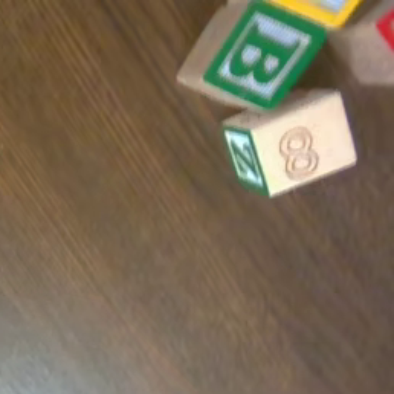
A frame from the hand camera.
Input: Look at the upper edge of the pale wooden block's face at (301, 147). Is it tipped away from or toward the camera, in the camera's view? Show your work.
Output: Normal (right, down, forward): x=0.31, y=0.25, z=-0.92
Result: Toward the camera
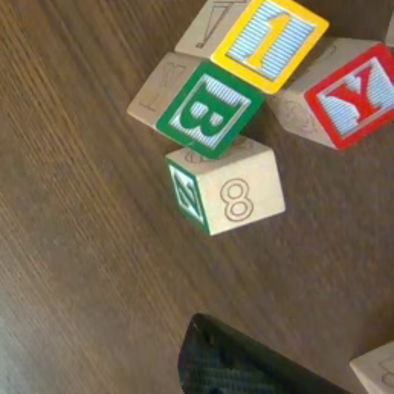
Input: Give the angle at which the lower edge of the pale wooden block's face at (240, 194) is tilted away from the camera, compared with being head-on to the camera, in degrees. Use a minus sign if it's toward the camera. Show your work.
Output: Normal (right, down, forward): x=0.43, y=0.36, z=-0.83
Result: 24
